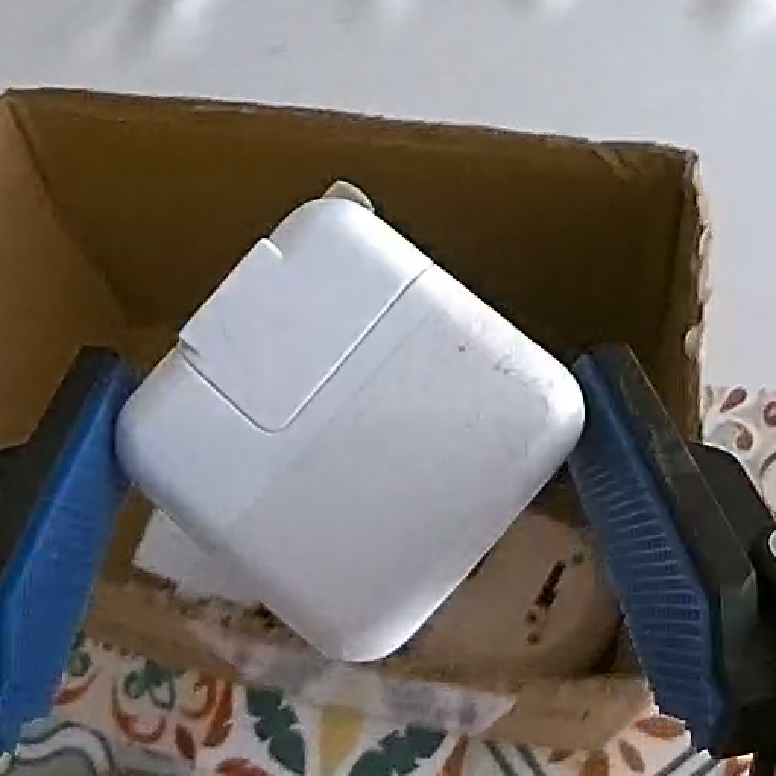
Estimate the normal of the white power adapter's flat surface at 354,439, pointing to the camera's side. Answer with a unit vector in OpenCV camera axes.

[-0.08, -0.04, -1.00]

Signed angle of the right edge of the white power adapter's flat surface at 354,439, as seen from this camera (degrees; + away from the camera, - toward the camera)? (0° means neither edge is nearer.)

-7

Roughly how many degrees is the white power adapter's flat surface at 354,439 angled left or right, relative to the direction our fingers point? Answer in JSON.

{"direction": "left", "degrees": 8}

